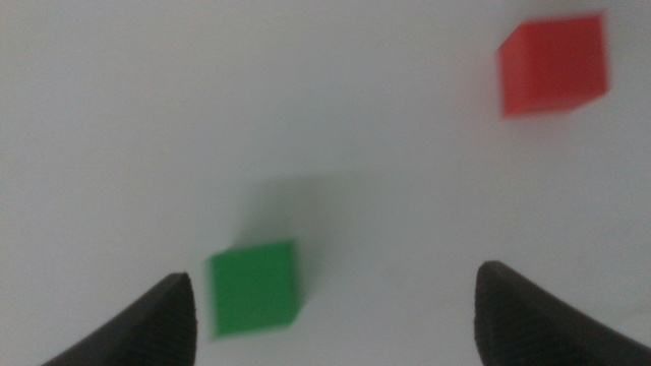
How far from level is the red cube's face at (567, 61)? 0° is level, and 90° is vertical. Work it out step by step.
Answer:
Normal (right, down, forward): (-0.11, -0.05, -0.99)
Up: (-0.08, -0.09, -0.99)
Result: 3°
